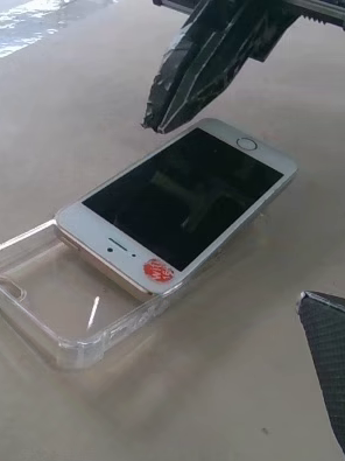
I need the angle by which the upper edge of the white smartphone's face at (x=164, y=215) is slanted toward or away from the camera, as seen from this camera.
Away by 45°

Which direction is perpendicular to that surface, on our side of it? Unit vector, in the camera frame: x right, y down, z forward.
[0.20, -0.67, -0.71]

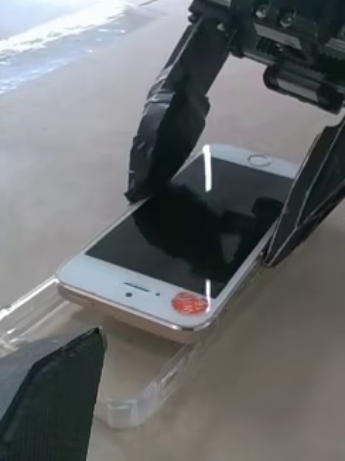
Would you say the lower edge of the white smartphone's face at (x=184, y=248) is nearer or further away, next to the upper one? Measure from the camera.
Nearer

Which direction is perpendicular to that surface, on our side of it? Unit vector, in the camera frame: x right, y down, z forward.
[-0.02, -0.81, -0.58]

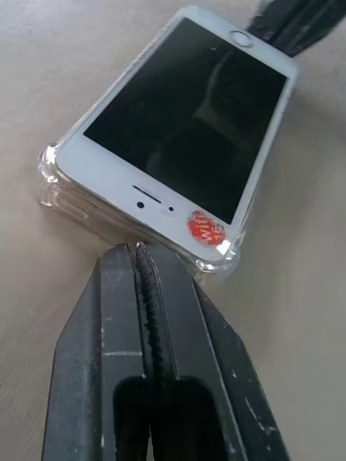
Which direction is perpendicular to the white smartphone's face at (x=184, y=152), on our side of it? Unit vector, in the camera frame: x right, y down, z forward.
[0.43, -0.44, -0.79]

